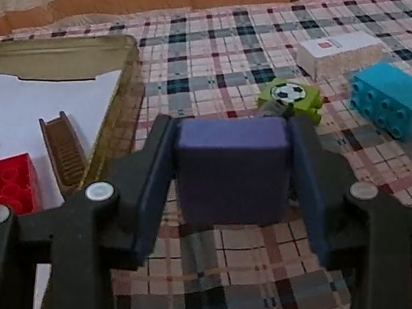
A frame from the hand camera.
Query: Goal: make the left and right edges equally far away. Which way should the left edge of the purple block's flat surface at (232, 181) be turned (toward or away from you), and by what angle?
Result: turn it toward me by 3 deg
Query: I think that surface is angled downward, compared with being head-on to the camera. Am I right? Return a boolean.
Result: true
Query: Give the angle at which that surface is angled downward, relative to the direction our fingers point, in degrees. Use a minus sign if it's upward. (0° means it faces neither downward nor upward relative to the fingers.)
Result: 7
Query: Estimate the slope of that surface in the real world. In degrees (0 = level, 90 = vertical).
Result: 88 deg
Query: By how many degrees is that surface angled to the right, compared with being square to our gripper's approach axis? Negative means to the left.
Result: -3
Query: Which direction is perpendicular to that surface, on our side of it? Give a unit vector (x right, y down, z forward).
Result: (-0.10, 0.67, -0.74)
